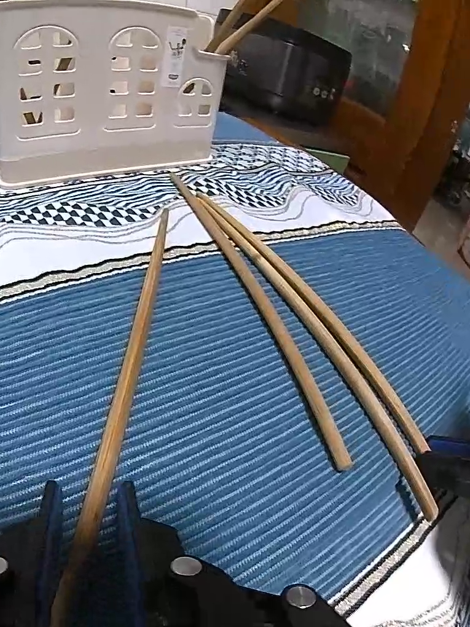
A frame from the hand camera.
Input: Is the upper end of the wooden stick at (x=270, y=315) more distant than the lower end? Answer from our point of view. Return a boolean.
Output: true
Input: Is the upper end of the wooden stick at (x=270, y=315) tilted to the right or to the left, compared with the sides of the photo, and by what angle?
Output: 31° to the left
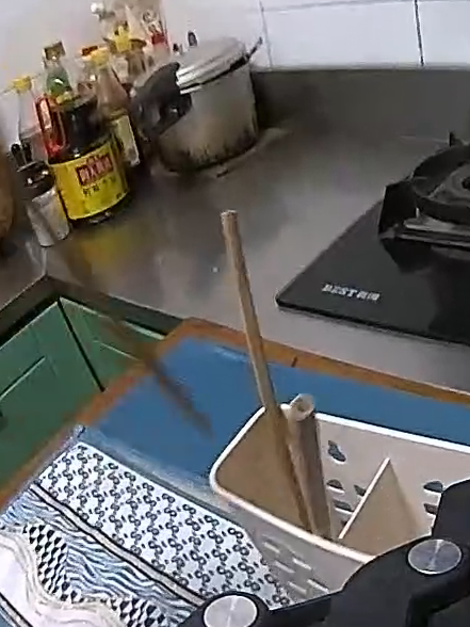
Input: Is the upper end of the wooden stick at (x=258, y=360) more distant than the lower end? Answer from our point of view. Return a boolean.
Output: false
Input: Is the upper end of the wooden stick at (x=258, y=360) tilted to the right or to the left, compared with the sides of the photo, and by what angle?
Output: 12° to the left
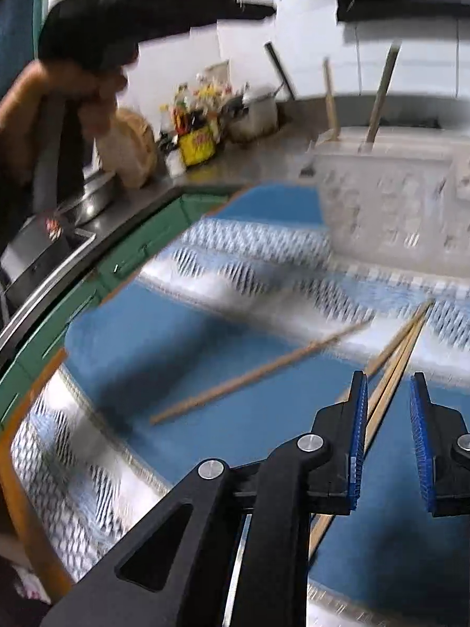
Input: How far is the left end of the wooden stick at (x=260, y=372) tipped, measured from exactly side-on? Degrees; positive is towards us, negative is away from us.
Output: -7
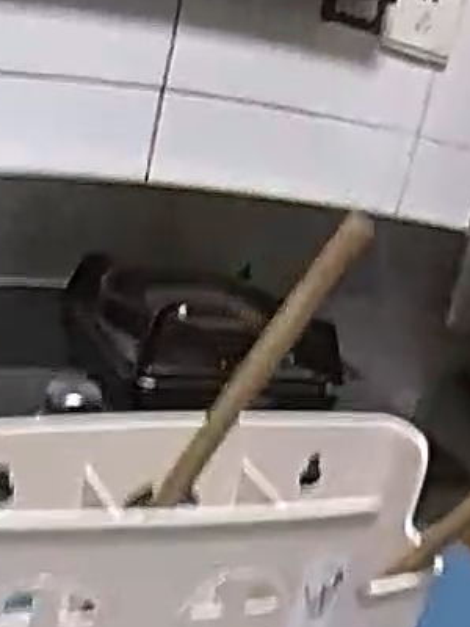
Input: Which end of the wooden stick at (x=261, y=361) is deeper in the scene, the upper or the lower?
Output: the lower end
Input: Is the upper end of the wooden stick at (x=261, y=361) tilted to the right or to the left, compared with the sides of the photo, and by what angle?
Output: 35° to the right
